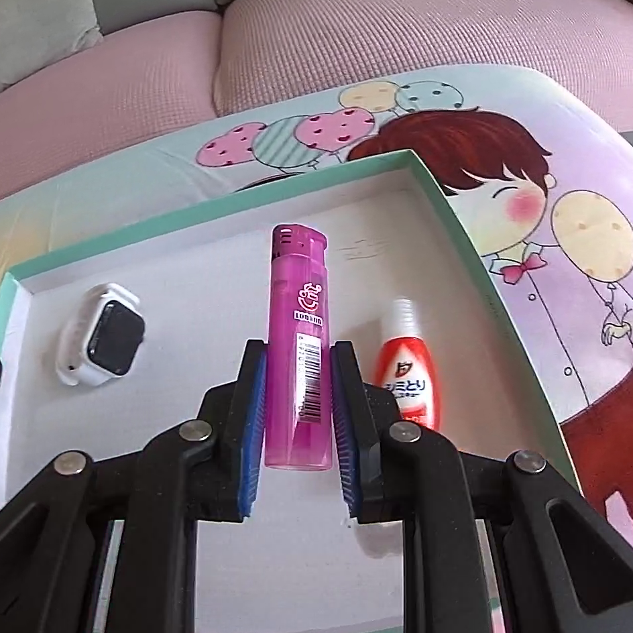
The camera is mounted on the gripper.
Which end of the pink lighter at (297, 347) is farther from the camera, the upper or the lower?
the upper end
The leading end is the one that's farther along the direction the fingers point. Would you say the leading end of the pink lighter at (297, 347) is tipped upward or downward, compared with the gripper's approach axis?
upward
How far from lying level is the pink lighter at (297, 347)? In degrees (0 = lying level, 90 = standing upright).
2 degrees
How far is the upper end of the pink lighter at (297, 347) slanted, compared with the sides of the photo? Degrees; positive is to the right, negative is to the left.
0
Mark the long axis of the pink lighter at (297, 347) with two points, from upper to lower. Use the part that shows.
(297, 224) and (297, 470)
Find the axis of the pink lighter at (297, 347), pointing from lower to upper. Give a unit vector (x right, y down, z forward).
[-0.02, -0.88, 0.47]
